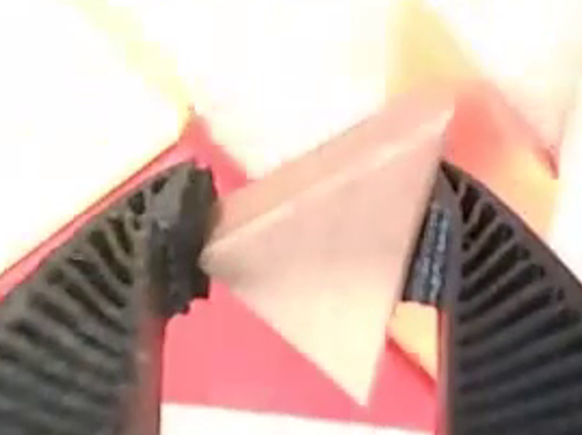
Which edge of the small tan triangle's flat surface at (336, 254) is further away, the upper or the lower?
lower
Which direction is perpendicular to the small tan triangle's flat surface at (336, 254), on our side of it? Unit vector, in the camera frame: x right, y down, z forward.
[-0.02, 0.52, -0.85]
